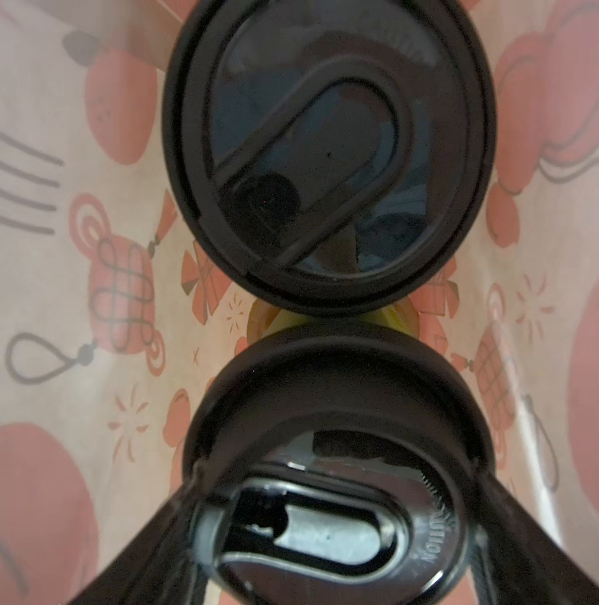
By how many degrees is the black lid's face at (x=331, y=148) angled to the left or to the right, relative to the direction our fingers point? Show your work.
Normal (right, down, forward): x=-0.09, y=0.36, z=-0.93
Fingers: x=0.09, y=-0.49, z=0.87
Result: right by 1 degree
